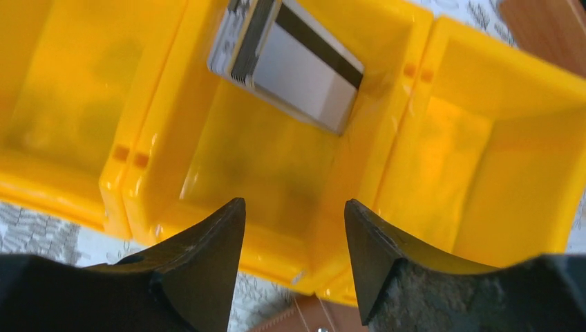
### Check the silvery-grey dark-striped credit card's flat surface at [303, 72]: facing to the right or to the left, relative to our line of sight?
right

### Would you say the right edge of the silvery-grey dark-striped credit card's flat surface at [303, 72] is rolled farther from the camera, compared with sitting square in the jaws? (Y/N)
Y

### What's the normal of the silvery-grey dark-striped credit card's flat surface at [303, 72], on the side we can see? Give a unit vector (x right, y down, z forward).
[0.62, 0.23, -0.75]

